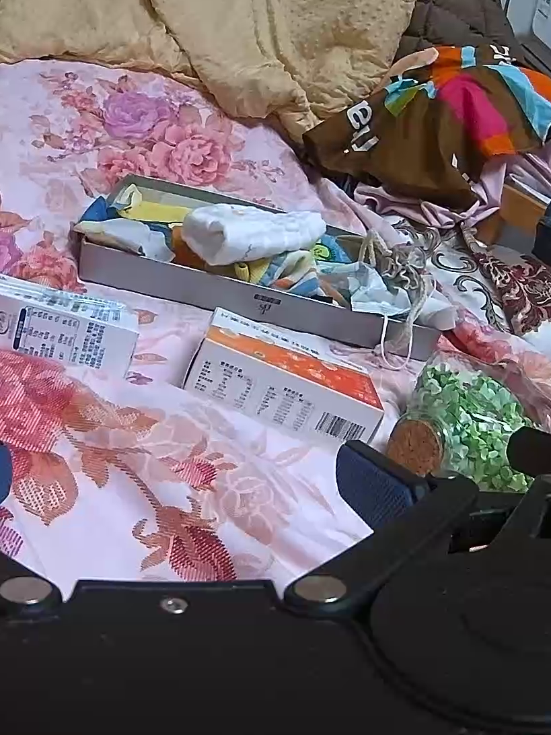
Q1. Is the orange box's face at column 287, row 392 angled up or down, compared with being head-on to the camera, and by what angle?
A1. Down by 20 degrees

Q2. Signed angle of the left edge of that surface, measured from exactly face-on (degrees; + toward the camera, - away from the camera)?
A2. 4

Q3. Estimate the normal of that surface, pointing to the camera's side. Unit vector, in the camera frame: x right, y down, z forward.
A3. x=0.04, y=0.29, z=-0.96

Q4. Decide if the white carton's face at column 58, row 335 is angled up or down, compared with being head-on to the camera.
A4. Down

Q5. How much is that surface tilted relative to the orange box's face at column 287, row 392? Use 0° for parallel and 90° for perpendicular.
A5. 14 degrees

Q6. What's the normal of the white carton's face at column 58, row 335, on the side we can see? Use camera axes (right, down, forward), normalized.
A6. x=0.29, y=0.28, z=-0.92

